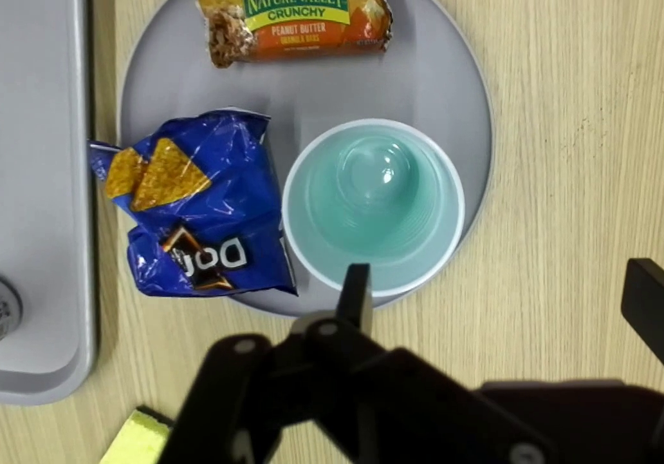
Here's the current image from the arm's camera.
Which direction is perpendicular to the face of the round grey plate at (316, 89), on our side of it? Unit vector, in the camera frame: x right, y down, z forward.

(-0.12, 0.28, -0.95)

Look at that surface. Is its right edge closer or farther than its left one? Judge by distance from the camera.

closer

